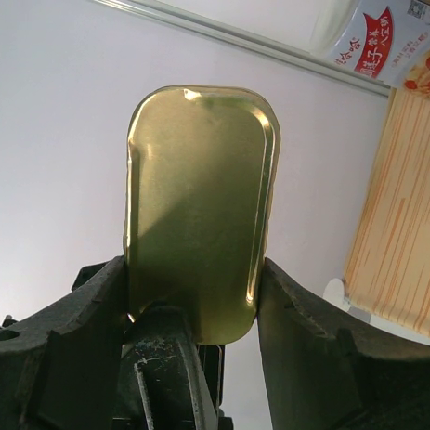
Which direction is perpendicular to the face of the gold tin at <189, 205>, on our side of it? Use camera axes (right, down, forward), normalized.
x=-0.03, y=0.28, z=-0.96
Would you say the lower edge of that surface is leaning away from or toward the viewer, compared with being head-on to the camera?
away
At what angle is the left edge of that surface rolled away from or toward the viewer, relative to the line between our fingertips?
5° away
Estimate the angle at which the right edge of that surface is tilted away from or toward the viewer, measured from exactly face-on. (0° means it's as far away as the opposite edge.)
6° toward
